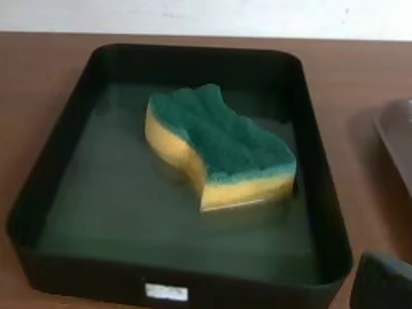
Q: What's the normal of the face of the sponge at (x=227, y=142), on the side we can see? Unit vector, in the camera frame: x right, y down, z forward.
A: x=0.07, y=-0.79, z=-0.61
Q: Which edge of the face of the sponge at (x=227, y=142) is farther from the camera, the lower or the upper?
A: upper
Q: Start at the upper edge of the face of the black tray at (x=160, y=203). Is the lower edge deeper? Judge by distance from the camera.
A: no
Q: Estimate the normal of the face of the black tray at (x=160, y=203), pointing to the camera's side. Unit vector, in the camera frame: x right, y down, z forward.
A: x=0.07, y=-0.80, z=-0.59
